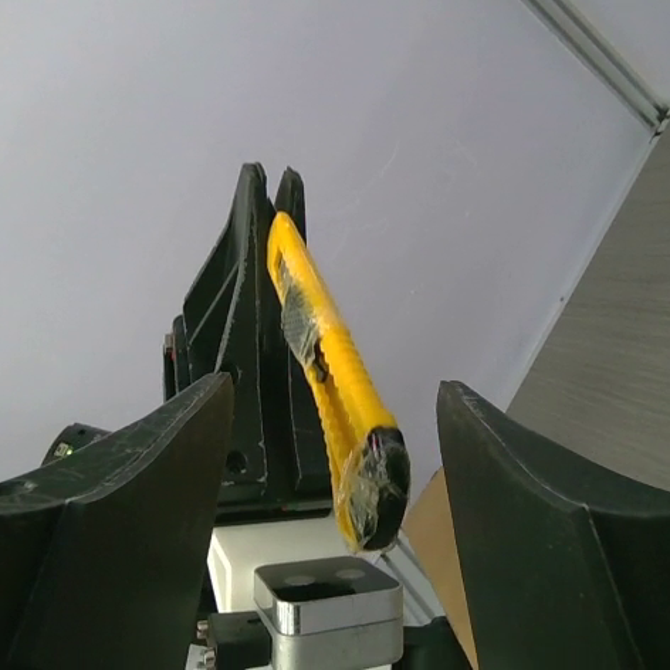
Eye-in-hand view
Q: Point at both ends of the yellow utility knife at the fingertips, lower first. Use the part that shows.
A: column 398, row 544 and column 271, row 214
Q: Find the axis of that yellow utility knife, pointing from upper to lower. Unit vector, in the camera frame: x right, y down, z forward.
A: [0.30, 0.72, -0.63]
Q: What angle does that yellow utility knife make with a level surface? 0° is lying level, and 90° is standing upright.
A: 24 deg
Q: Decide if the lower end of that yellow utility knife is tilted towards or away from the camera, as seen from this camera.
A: Towards
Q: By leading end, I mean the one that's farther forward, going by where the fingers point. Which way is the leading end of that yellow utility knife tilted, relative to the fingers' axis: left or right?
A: Left
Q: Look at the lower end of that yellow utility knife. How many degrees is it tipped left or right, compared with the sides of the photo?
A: Right by 21 deg
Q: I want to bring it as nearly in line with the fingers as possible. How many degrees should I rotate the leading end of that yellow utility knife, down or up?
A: Turn it up by 2 deg
